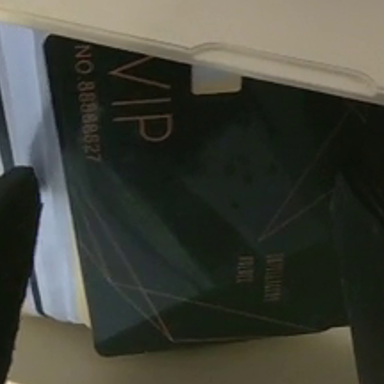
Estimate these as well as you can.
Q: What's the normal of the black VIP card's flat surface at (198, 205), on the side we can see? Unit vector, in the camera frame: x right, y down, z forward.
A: (-0.09, 0.66, -0.75)
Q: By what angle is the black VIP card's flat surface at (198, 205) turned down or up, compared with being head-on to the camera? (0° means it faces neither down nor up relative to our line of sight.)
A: down by 42 deg
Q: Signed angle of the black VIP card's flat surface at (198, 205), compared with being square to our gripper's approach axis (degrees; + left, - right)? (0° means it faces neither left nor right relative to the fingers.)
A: 4
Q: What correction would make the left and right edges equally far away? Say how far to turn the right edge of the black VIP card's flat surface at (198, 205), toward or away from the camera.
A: turn it away from the camera by 6 deg
